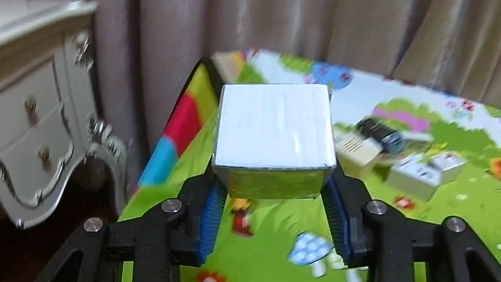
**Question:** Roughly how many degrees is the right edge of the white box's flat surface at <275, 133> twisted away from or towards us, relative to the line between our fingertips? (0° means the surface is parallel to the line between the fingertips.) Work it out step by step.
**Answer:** Normal (right, down, forward): [-0.12, -0.39, -0.91]
Line between the fingertips: [1.00, 0.01, -0.07]
Result: 4° towards us

